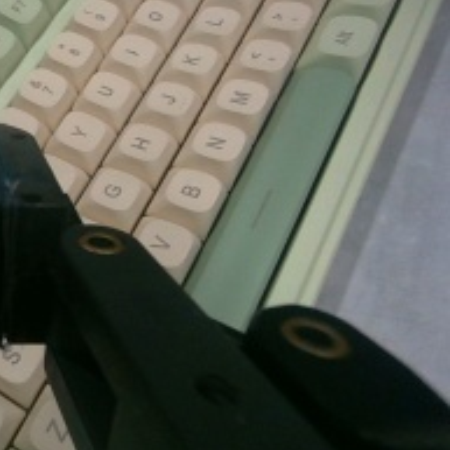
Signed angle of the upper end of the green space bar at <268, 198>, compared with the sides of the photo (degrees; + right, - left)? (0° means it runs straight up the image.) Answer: 26
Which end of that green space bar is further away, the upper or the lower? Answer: Upper.
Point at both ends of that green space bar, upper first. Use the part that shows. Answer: <331, 67> and <210, 316>
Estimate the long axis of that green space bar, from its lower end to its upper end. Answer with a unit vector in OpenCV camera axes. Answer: [0.36, -0.79, 0.50]
